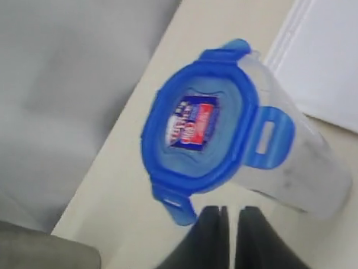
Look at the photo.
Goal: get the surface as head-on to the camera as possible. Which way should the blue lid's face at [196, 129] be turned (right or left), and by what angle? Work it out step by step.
Normal (right, down, forward): (-0.66, -0.34, -0.67)
Result: Turn it right by 42°.
